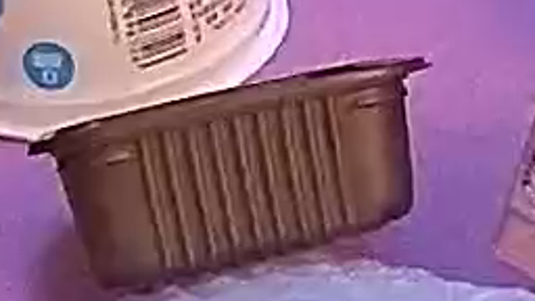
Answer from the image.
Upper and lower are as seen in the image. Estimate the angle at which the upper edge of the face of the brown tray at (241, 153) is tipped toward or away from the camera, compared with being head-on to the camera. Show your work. Normal (right, down, forward): (0.14, 0.01, -0.99)
Result: 1° toward the camera
